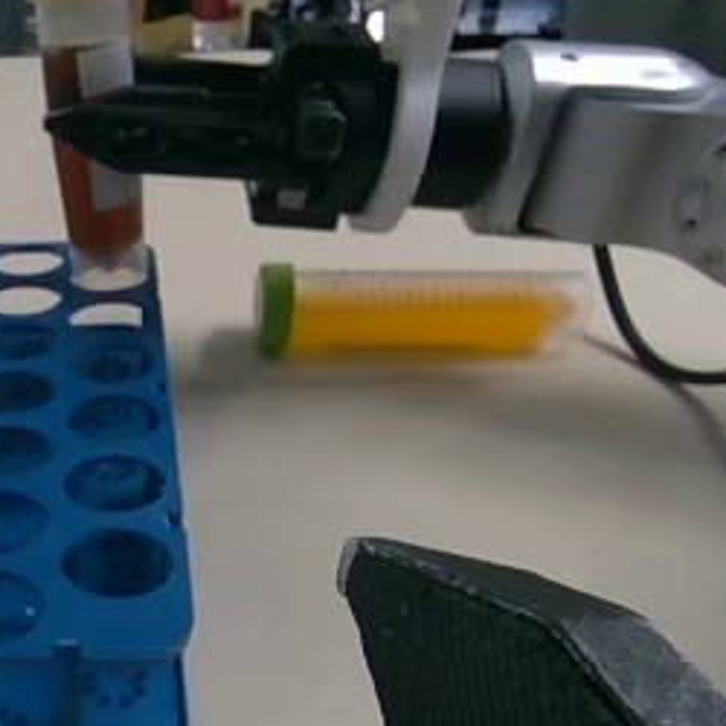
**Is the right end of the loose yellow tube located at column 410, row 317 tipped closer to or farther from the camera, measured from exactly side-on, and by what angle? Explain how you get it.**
Ends: right column 580, row 318; left column 257, row 317
Axis, left to right (right, down, forward): (0.98, 0.03, 0.17)
Result: 12 degrees farther

